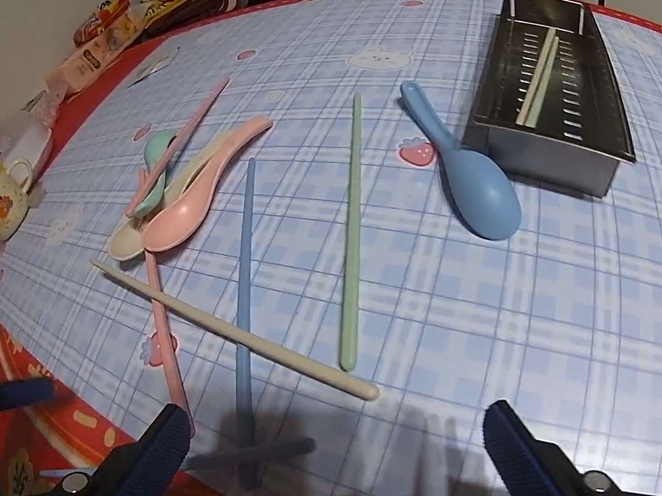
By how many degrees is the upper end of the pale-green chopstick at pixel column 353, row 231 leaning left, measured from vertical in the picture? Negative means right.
-2

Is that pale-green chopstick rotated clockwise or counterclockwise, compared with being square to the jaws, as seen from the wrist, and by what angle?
4° clockwise.

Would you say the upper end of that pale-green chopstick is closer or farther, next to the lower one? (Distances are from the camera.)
Farther.

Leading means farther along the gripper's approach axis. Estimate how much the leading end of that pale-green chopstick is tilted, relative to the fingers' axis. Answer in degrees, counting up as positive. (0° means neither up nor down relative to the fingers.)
49

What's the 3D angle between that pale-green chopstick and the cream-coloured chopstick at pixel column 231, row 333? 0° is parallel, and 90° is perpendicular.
67°.

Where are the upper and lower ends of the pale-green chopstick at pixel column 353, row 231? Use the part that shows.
column 357, row 93 and column 347, row 371

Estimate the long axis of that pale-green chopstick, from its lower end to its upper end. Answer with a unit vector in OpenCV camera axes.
[0.06, -0.82, 0.56]

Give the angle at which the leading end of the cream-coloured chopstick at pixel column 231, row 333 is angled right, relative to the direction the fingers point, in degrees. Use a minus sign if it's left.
-63

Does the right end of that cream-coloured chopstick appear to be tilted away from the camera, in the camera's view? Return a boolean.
False

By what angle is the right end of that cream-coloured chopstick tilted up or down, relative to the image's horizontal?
25° down.

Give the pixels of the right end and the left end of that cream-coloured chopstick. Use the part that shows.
column 378, row 396 and column 90, row 261

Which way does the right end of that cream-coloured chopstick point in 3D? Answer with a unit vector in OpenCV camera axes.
[0.88, 0.24, -0.42]

